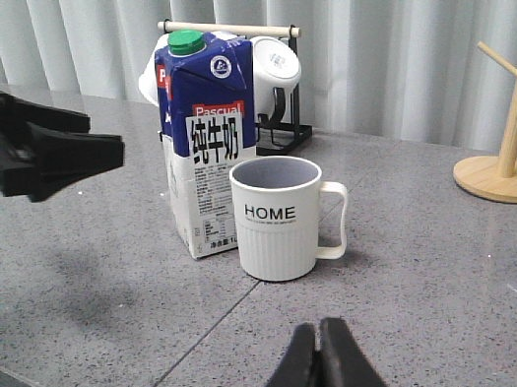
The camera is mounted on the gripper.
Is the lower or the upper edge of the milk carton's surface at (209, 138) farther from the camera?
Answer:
lower
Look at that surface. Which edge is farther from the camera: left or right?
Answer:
right
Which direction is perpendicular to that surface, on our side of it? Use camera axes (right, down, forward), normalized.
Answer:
x=0.42, y=0.39, z=-0.82
